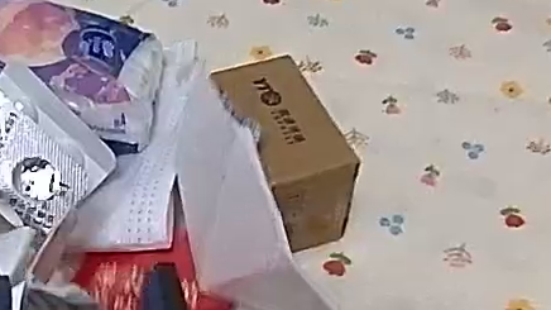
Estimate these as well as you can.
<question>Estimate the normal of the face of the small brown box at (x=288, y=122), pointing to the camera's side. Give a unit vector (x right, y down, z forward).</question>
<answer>[0.08, -0.68, -0.73]</answer>
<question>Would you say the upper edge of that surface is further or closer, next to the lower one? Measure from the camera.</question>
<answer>Further.</answer>
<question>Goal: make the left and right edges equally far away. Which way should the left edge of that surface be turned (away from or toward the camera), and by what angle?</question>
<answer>Turn it away from the camera by 7 degrees.</answer>
